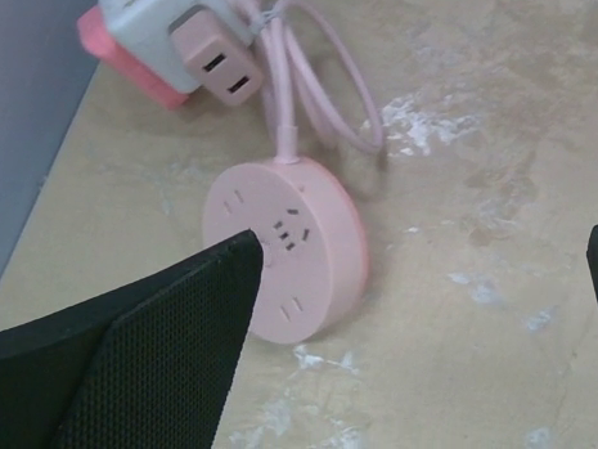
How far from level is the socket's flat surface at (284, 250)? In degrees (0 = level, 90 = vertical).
42 degrees
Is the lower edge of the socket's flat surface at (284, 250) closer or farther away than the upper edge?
farther away
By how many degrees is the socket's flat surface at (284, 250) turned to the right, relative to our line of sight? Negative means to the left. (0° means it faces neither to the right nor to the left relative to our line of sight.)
-48
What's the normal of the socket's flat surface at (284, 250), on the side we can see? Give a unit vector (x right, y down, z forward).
[-0.70, 0.26, -0.67]
